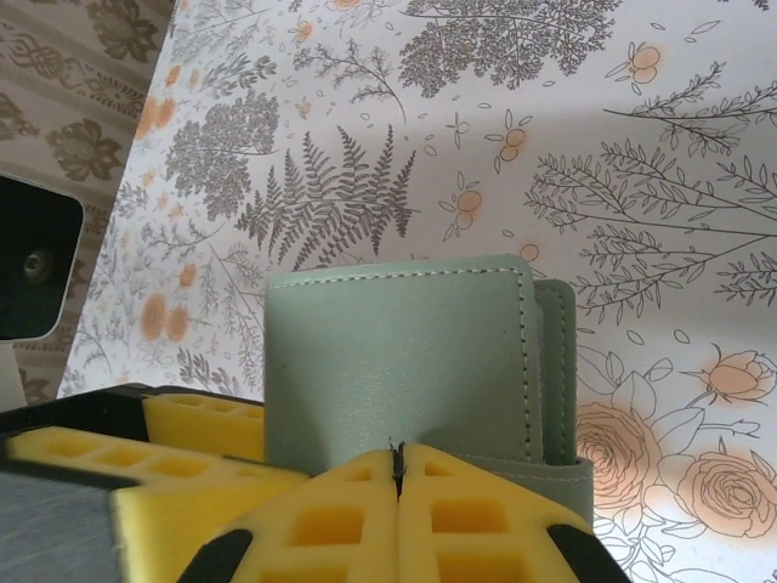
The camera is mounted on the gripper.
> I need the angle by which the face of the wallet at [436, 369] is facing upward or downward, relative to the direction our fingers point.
upward by 30°
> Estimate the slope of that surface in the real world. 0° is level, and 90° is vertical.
24°
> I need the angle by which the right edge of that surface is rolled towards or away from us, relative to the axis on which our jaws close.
towards us by 13°
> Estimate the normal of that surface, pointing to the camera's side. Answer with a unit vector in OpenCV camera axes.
[-0.23, -0.08, -0.97]
